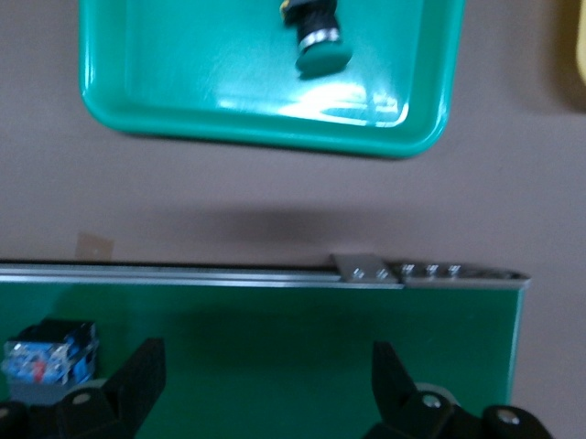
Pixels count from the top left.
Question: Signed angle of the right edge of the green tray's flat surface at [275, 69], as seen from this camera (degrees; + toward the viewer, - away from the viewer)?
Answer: 4

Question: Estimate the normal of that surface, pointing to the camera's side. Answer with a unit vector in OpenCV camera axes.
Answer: (-0.02, 0.14, -0.99)

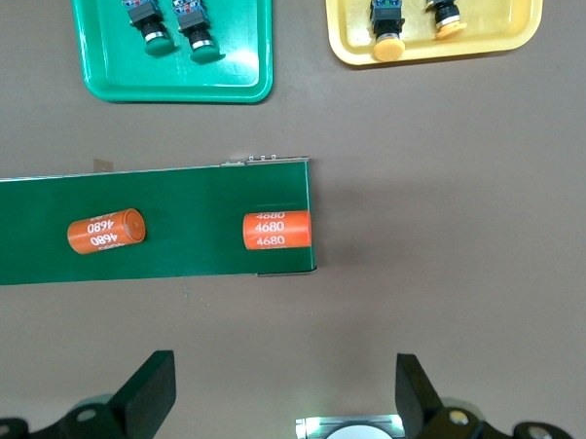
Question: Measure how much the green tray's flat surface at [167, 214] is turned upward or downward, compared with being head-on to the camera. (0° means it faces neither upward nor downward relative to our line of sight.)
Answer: 14 degrees downward

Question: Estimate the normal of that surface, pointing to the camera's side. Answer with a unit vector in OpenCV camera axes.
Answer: (-0.07, 0.24, -0.97)

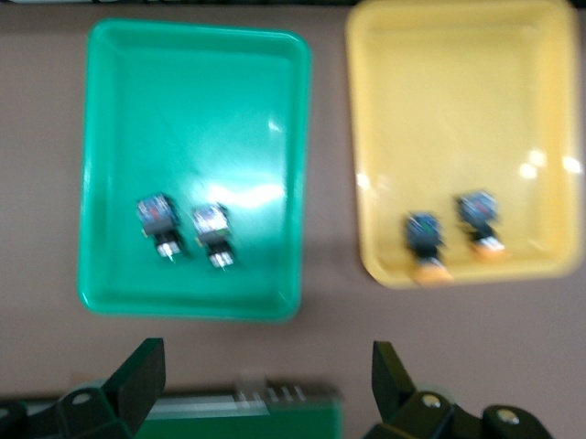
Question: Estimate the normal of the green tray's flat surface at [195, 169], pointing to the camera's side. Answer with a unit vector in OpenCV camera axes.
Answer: (0.04, 0.00, -1.00)

